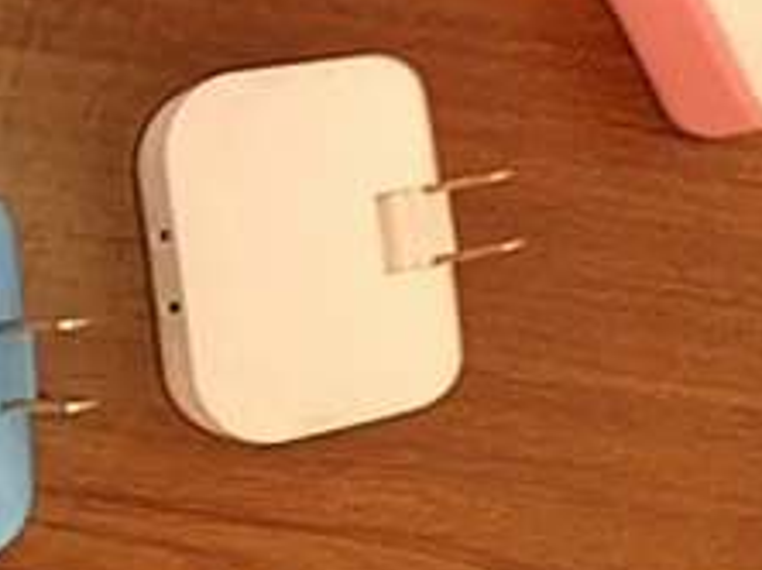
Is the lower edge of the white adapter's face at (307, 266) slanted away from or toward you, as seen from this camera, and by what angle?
2° toward
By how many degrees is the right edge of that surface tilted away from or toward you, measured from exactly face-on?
26° away
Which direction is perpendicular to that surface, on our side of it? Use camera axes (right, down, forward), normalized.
[0.49, -0.01, -0.87]
